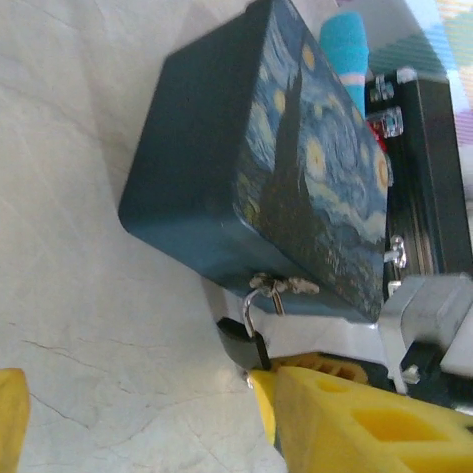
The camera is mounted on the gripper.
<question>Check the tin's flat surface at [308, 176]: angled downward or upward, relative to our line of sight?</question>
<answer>Up</answer>
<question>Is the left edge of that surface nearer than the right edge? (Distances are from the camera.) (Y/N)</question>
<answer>Y</answer>
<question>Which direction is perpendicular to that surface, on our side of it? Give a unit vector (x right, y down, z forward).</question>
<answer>x=0.81, y=-0.08, z=-0.58</answer>
